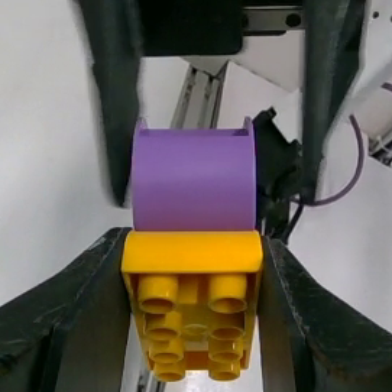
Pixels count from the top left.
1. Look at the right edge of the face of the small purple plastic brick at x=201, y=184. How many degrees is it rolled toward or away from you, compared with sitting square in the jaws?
1 deg toward
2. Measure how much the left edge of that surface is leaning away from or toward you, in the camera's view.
3 deg away
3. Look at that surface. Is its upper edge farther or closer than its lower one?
Farther
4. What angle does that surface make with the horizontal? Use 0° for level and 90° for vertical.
39 deg
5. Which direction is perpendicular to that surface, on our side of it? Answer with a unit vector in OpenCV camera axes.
x=-0.06, y=-0.24, z=-0.97
